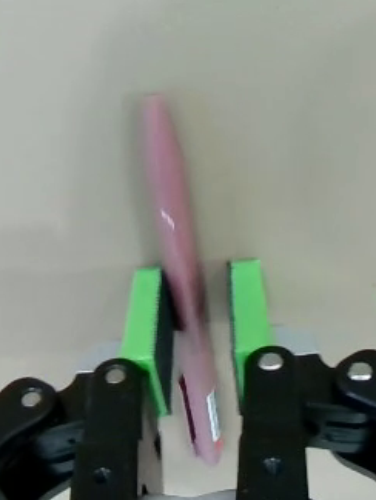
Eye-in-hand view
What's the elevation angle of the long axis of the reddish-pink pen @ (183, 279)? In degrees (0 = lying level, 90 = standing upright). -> 2 degrees
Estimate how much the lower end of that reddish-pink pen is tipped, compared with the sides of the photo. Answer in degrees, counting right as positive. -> 9
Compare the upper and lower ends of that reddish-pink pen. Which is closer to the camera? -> the upper end
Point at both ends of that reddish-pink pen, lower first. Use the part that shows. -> (213, 463) and (156, 95)
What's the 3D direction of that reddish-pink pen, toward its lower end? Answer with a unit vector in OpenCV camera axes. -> x=0.12, y=0.84, z=0.53
